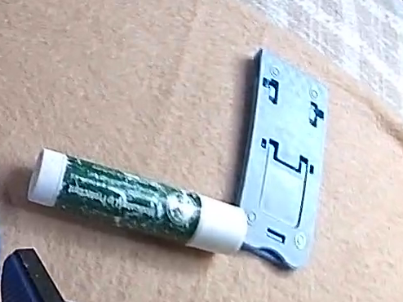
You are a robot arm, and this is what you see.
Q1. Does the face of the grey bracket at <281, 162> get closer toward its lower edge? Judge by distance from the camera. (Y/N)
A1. Y

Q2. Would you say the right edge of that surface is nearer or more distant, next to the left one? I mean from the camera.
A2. more distant

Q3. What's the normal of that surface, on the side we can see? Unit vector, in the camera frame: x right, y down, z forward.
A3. (0.47, -0.32, -0.82)

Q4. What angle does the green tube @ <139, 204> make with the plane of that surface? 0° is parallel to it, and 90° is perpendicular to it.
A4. 1°

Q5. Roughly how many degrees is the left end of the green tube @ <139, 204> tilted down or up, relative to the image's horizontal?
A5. 16° up

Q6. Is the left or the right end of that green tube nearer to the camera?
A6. left

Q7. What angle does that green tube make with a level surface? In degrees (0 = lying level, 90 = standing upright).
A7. 0°

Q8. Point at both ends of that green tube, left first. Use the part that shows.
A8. <31, 172> and <245, 235>

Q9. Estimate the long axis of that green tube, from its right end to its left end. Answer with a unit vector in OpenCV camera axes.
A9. (-0.87, -0.27, -0.42)

